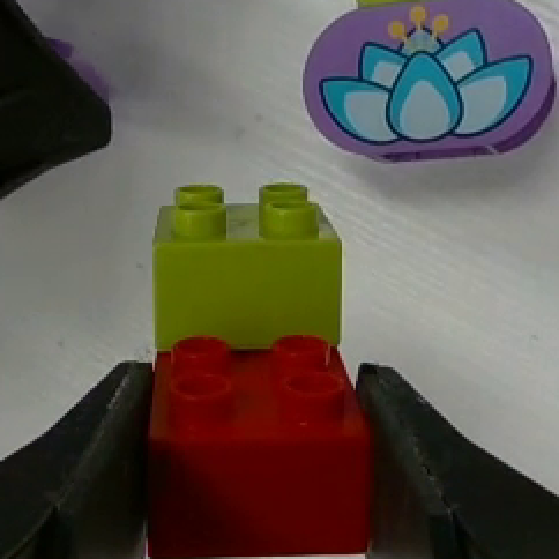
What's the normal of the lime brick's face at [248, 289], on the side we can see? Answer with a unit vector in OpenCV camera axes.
[0.08, 0.25, -0.96]
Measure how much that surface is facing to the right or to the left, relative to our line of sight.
3 degrees right
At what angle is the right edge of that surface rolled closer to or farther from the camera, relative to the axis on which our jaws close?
4 degrees farther
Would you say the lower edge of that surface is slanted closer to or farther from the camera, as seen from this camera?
Farther
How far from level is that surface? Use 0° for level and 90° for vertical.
26 degrees
